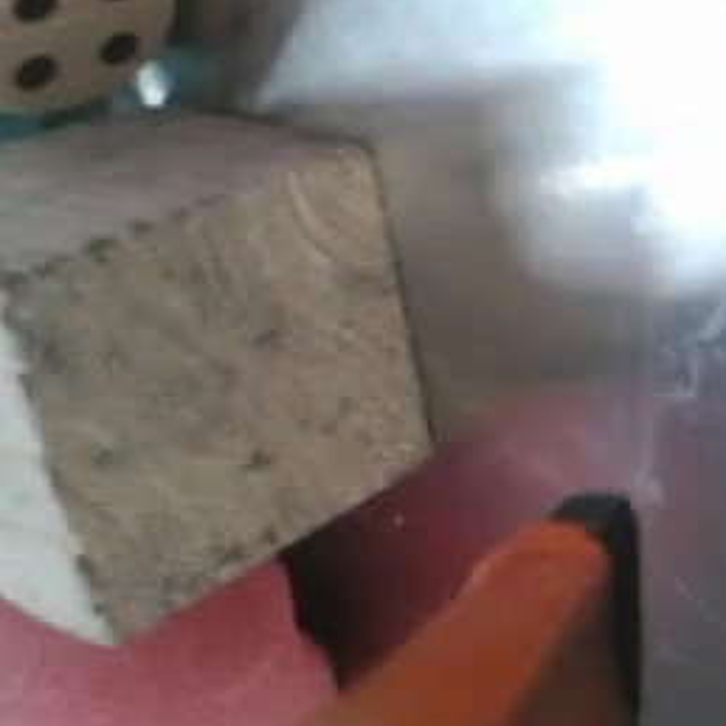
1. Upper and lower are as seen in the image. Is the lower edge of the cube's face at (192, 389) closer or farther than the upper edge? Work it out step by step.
Normal (right, down, forward): x=0.60, y=0.20, z=-0.77
Result: farther
